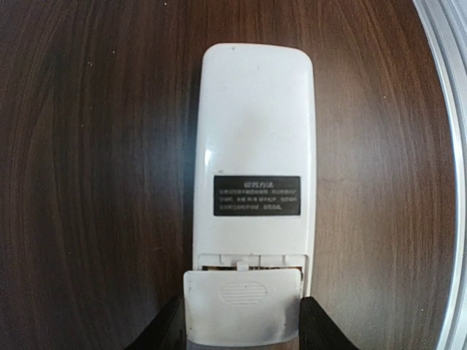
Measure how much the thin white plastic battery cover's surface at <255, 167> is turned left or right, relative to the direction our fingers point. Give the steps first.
Normal (right, down, forward): x=-0.01, y=-0.08, z=-1.00
Fingers: x=0.03, y=-0.38, z=0.92
Result: 2° right.
